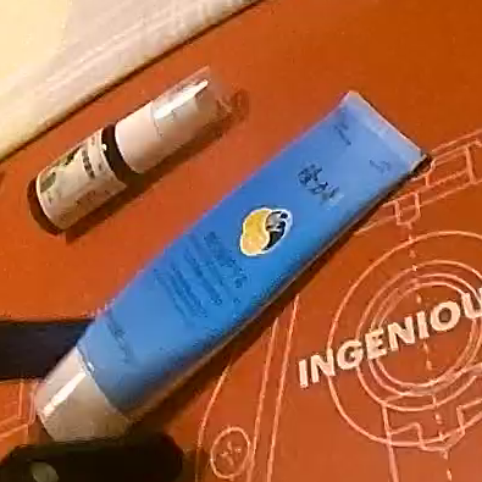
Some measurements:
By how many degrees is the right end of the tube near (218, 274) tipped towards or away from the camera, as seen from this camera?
away from the camera by 3°
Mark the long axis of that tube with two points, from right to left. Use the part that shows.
(401, 123) and (51, 437)
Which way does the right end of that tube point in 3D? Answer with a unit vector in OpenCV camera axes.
x=0.78, y=-0.62, z=0.10
